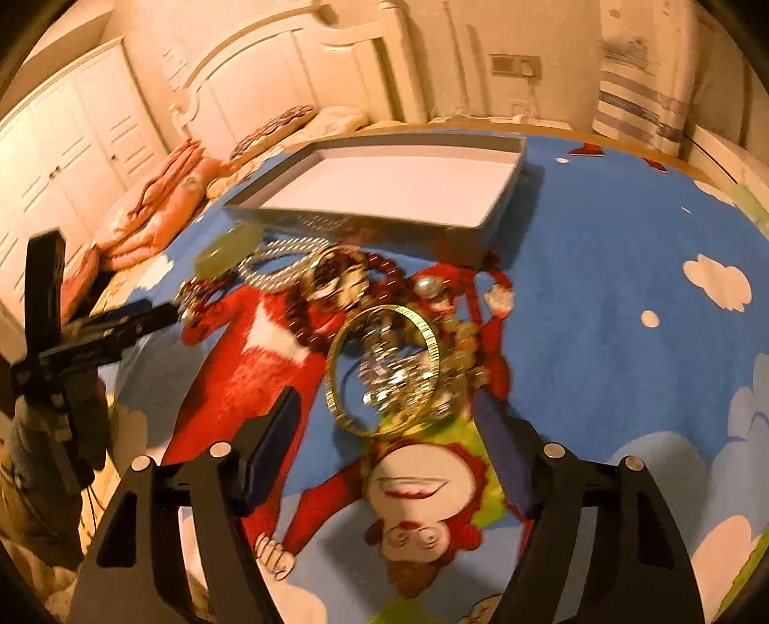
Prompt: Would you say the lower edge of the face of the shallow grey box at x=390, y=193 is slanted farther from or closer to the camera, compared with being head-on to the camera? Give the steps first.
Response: Normal (right, down, forward): x=-0.24, y=-0.61, z=-0.75
Result: Closer to the camera

